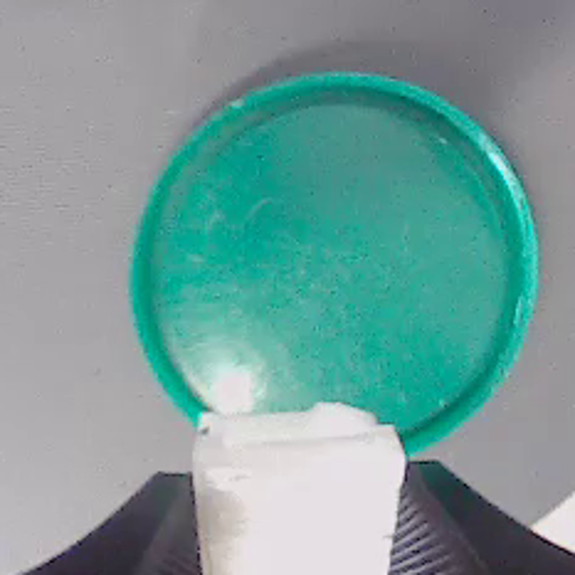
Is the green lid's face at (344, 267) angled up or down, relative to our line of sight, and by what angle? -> down by 8 degrees
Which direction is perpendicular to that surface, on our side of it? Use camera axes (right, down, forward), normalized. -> x=0.07, y=0.16, z=-0.98
